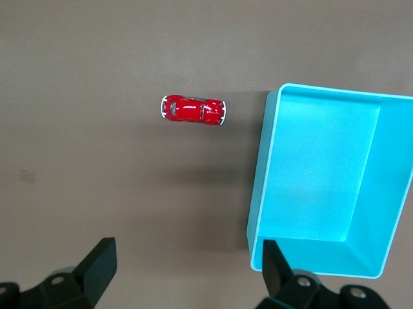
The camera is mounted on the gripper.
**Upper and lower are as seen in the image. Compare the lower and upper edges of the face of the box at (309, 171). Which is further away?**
the lower edge

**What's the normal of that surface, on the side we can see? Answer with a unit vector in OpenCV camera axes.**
[0.00, 0.23, -0.97]

